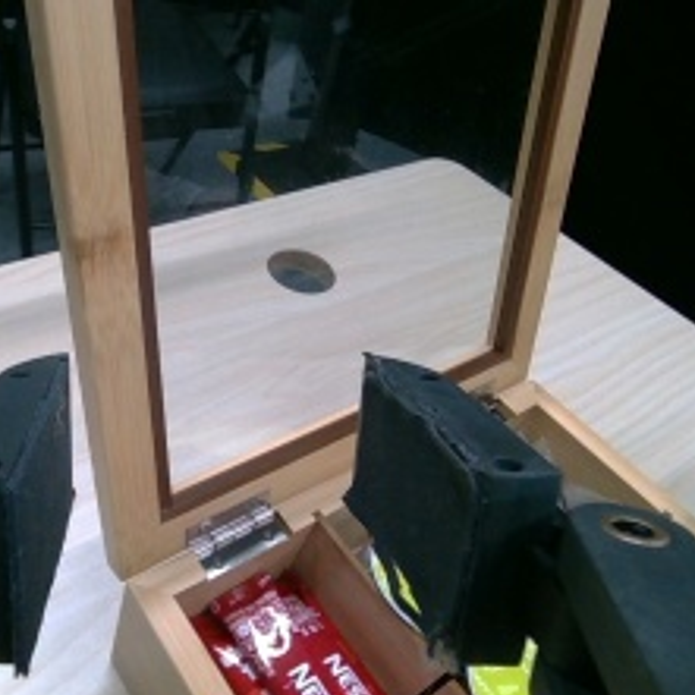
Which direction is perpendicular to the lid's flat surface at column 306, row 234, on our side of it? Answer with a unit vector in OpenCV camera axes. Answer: x=0.74, y=0.33, z=-0.59
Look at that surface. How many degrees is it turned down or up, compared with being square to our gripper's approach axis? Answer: 8 degrees down
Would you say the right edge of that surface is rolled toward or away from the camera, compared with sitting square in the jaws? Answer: away from the camera
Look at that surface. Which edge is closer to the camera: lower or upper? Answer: the upper edge
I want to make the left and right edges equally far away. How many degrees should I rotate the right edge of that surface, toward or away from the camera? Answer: turn it 46 degrees toward the camera
